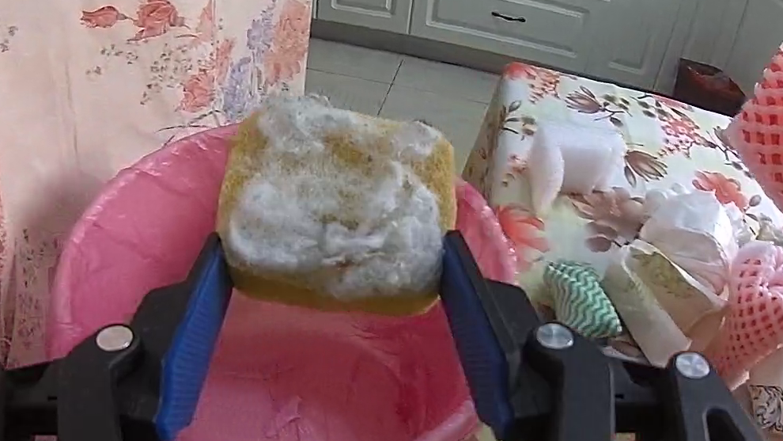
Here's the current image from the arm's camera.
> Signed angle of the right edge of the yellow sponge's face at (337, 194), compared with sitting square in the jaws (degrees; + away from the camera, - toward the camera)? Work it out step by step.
Normal (right, down, forward): x=0.17, y=-0.43, z=-0.88
Line between the fingertips: x=0.99, y=-0.01, z=0.13
Result: 4
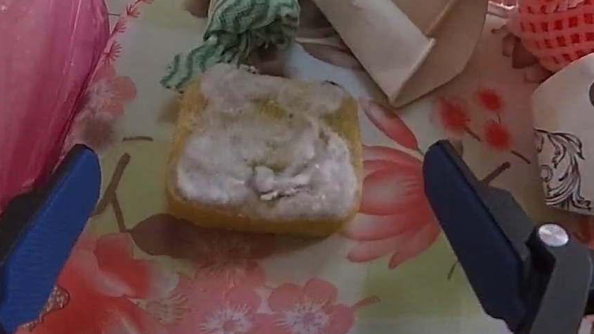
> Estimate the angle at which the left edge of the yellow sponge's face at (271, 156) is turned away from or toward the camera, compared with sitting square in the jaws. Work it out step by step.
Normal (right, down, forward): x=0.09, y=-0.46, z=-0.88
Line between the fingertips: x=1.00, y=-0.01, z=0.09
Result: toward the camera by 1°
